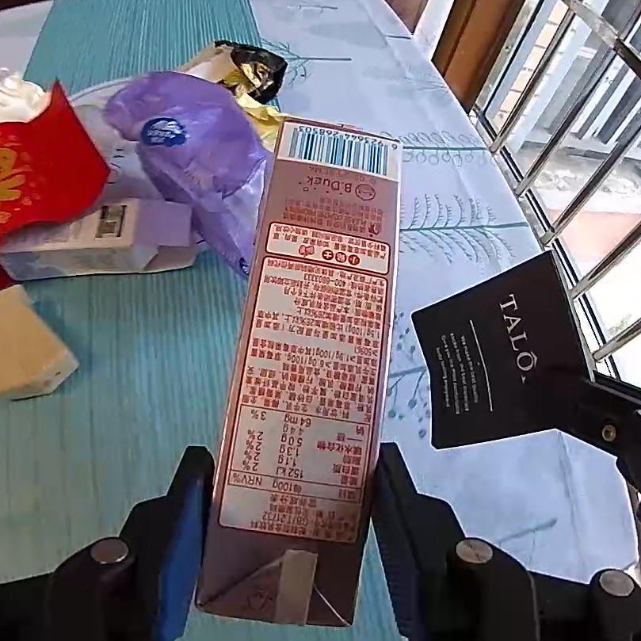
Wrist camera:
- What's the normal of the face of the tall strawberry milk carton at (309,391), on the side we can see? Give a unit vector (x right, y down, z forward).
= (0.17, -0.28, -0.94)
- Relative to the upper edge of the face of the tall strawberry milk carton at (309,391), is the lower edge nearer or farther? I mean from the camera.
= Nearer.
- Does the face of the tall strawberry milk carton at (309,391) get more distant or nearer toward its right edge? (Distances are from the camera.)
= More distant.
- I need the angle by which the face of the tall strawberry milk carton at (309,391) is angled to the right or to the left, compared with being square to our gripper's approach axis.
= 6° right.
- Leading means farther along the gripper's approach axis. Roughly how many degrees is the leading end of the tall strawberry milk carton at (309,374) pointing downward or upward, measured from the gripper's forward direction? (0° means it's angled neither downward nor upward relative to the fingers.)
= 60° up.
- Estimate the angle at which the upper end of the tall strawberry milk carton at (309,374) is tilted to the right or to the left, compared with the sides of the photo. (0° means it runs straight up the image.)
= 7° right.
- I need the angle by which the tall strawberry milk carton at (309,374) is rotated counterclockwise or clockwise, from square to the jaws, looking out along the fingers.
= 8° CW.
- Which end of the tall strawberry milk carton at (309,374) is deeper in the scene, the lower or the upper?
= Upper.
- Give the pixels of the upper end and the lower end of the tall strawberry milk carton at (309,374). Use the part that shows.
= (335,122) and (277,625)
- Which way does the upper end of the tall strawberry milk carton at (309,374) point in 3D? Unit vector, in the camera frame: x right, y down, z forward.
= (0.10, -0.95, 0.30)
